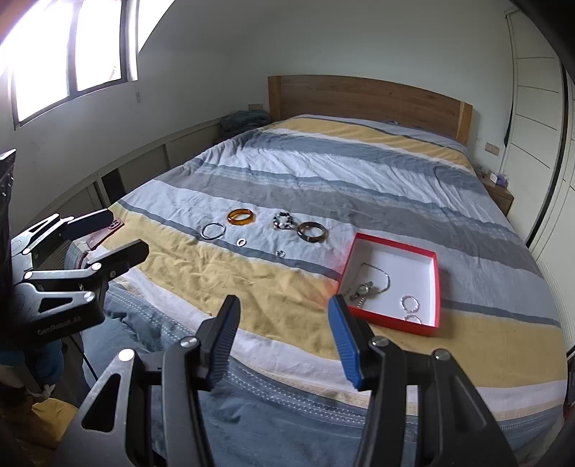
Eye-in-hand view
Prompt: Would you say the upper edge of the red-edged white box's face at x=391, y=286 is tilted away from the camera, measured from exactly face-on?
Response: yes

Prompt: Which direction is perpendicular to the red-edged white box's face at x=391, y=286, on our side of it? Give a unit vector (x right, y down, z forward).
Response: x=-0.05, y=-0.78, z=-0.63

